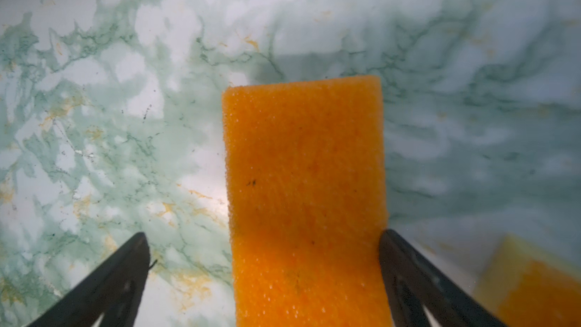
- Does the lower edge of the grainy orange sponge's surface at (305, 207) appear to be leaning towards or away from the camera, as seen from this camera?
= Away
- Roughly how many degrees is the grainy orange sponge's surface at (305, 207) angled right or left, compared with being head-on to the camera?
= 0°
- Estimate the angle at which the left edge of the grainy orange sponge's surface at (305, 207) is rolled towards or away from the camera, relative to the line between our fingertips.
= Away by 10°
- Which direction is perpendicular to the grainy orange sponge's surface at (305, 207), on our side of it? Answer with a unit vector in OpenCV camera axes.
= x=-0.05, y=0.23, z=-0.97
